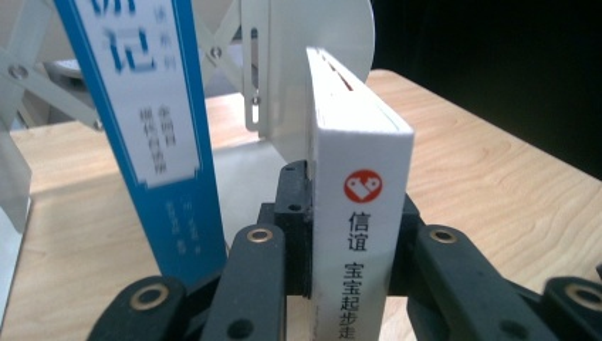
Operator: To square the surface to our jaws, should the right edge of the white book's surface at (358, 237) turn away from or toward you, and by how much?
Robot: turn it away from me by 2°
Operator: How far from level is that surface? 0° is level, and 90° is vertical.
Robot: 76°
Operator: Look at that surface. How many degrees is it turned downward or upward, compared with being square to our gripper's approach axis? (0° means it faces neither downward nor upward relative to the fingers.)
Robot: downward by 8°
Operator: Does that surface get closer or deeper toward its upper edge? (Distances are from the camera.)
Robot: closer
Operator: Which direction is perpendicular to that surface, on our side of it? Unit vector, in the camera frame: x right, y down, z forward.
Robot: x=-0.03, y=0.42, z=-0.91
